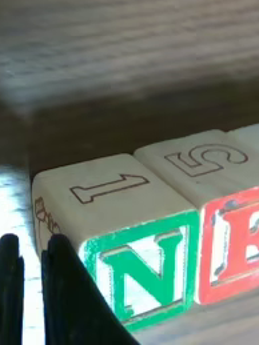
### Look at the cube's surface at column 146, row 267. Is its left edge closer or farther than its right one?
closer

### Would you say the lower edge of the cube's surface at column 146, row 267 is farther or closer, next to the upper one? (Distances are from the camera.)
farther

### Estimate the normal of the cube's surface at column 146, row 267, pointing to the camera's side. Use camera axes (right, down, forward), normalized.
x=0.50, y=0.33, z=-0.80

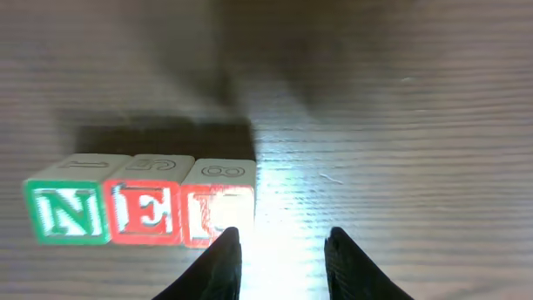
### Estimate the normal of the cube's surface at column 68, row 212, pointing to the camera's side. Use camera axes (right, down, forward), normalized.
x=0.00, y=0.32, z=-0.95

